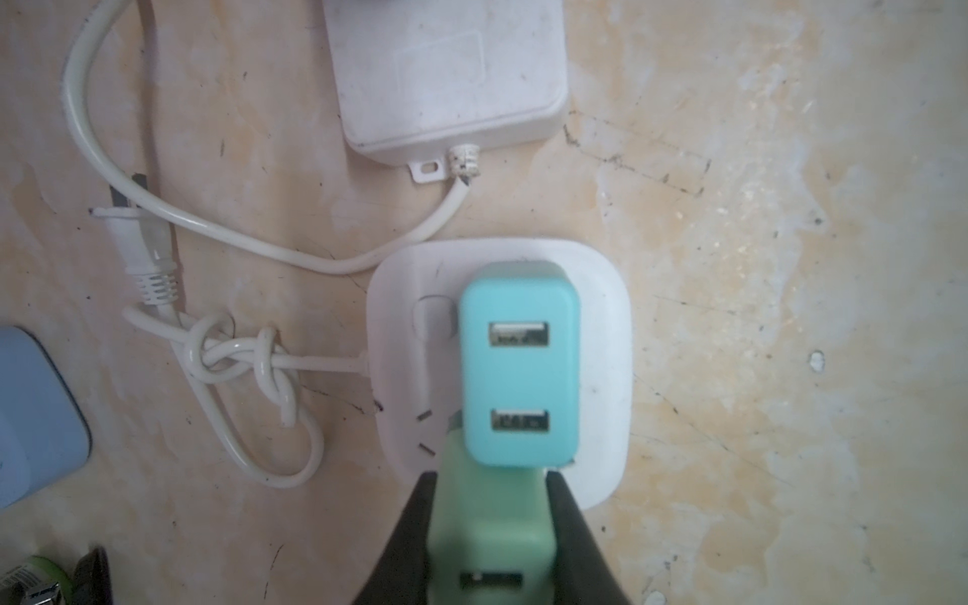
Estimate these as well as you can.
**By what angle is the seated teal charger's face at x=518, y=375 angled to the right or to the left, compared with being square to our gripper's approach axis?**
7 deg to the left.

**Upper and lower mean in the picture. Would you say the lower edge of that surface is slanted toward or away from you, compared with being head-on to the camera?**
Away from me.

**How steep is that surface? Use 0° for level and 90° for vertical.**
6 deg.

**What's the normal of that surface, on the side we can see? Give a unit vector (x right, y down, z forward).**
[-0.13, 0.18, -0.98]

